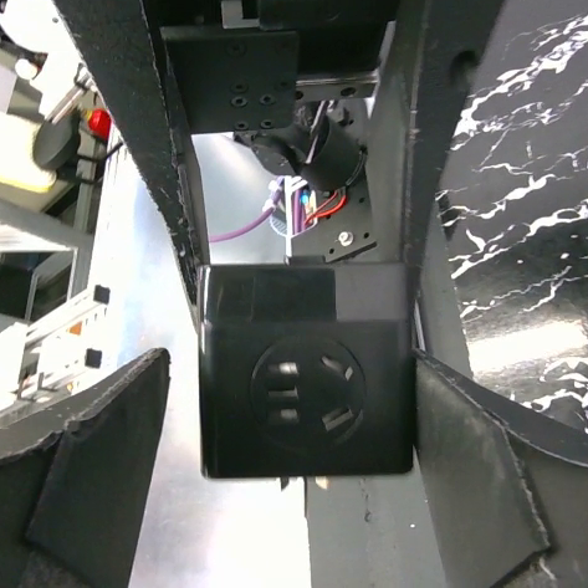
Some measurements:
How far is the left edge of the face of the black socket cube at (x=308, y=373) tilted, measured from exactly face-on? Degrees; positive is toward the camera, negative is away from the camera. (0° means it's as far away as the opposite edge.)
4

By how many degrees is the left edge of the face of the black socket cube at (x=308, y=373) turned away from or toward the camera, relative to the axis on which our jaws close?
2° toward.

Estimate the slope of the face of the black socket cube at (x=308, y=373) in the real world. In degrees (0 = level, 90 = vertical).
47°.

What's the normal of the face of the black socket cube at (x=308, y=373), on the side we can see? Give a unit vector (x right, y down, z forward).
x=0.04, y=0.00, z=-1.00

